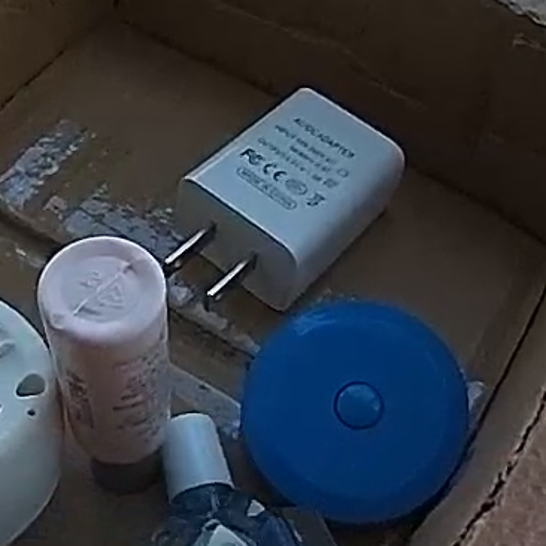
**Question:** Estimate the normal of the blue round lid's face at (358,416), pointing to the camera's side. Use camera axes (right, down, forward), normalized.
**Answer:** x=0.06, y=-0.41, z=-0.91

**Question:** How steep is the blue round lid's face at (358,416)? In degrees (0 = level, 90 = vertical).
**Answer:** 11°.

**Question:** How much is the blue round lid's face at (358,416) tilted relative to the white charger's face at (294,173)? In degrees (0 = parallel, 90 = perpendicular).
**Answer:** 13°.

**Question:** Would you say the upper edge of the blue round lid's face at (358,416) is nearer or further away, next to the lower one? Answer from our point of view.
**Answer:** Further away.

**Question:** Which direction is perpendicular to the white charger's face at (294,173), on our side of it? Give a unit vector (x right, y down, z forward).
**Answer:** x=0.13, y=-0.60, z=-0.79

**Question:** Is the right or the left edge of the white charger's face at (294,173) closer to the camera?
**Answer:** The left edge.

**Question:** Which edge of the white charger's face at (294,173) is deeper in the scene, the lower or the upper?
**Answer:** The upper edge.

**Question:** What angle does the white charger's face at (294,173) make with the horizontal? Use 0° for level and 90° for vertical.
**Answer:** 3°.

